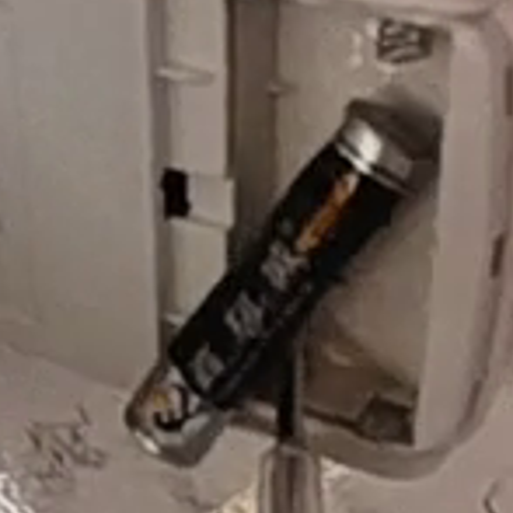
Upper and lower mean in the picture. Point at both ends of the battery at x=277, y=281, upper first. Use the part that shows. x=410, y=117 and x=143, y=445
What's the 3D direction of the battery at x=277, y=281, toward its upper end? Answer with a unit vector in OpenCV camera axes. (0.55, -0.70, -0.46)
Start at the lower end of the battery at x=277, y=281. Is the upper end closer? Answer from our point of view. yes
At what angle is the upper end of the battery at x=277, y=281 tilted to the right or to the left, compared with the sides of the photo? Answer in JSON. {"direction": "right", "degrees": 39}
